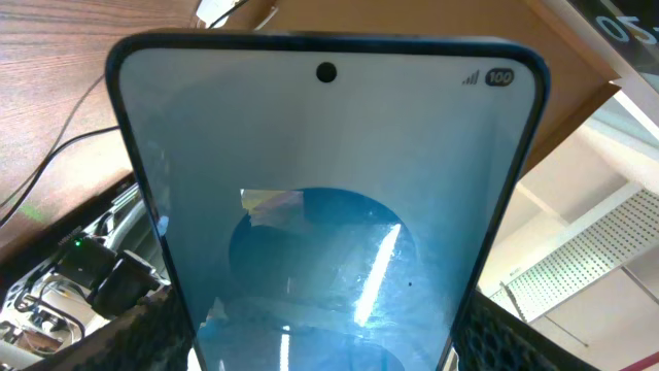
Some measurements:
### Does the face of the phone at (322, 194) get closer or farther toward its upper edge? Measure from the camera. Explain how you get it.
Normal (right, down, forward): (0.00, 0.47, -0.88)
Result: closer

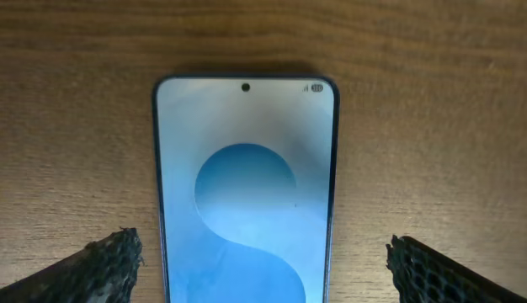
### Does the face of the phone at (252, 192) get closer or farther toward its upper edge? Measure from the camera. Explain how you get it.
Normal (right, down, forward): (0.00, 0.18, -0.98)
Result: closer

